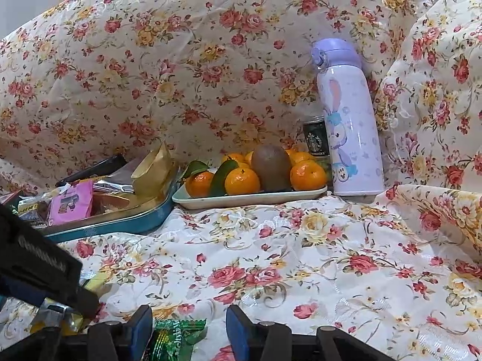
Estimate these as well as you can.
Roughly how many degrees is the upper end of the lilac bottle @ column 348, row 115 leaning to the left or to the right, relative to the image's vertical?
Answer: To the left by 12 deg.
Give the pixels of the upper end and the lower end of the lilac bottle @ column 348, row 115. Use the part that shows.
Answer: column 327, row 38 and column 360, row 195
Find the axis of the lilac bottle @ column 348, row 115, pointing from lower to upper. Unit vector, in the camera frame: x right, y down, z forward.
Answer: x=-0.12, y=-0.99, z=0.05
